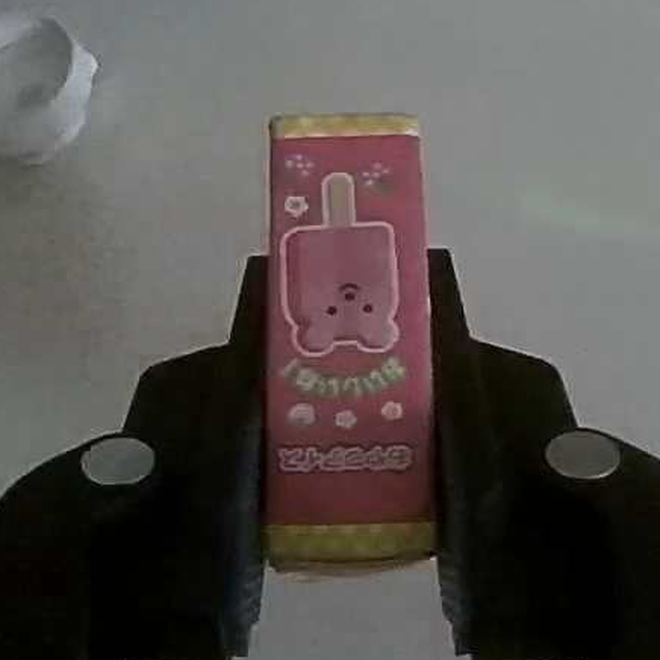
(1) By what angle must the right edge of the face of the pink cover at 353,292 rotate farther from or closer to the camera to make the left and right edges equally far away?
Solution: Turn it 7° closer to the camera.
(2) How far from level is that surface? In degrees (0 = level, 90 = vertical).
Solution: 15°.
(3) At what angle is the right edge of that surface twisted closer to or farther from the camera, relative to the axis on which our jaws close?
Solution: 6° farther.
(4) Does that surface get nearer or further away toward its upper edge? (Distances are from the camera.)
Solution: Further away.
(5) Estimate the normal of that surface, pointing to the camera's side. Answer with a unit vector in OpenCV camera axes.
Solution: [0.10, -0.29, -0.95]
